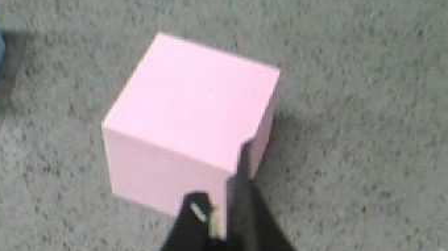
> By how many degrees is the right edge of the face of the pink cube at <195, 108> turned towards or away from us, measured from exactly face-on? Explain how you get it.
Normal (right, down, forward): [0.06, -0.59, -0.81]
Result: 2° away.
